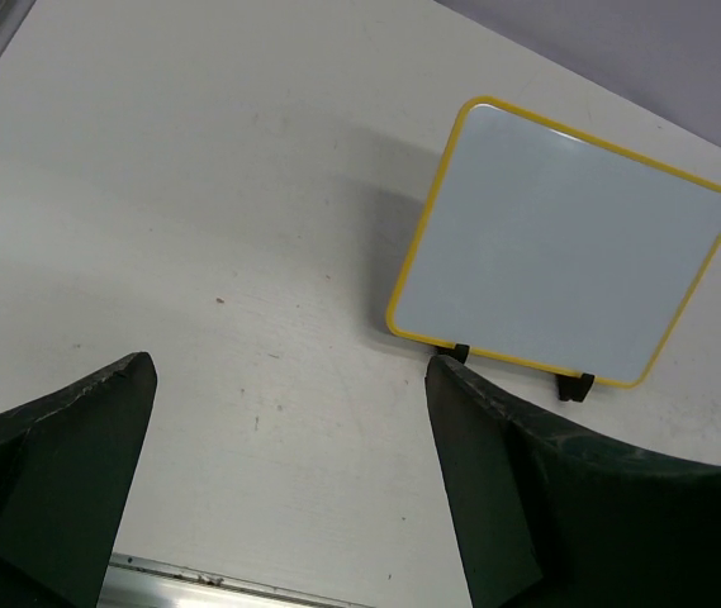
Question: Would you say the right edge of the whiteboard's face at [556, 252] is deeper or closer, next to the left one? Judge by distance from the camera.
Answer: Deeper.

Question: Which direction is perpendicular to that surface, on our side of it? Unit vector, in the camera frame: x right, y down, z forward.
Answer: x=0.21, y=0.33, z=-0.92

